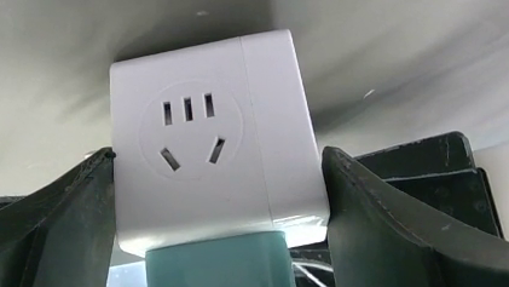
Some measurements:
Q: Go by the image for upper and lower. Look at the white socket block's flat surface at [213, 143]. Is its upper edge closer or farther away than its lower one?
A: farther away
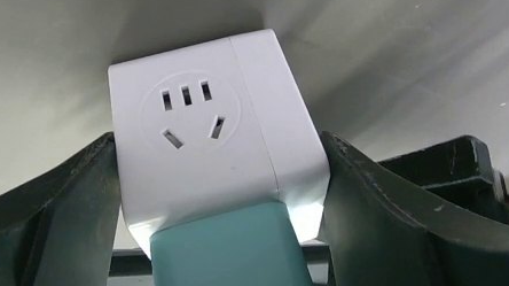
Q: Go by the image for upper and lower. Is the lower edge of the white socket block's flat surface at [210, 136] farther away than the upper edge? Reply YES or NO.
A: NO
